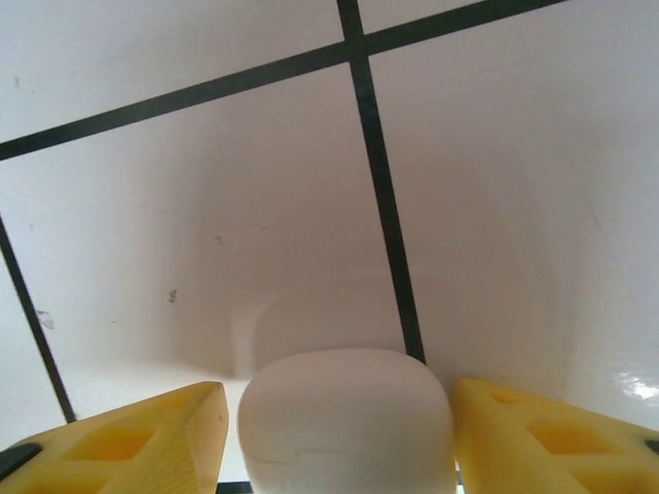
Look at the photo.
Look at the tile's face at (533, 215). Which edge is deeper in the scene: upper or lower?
lower
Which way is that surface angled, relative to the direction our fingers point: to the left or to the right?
left
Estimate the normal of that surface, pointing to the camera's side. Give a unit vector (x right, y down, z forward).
(-0.18, 0.21, -0.96)
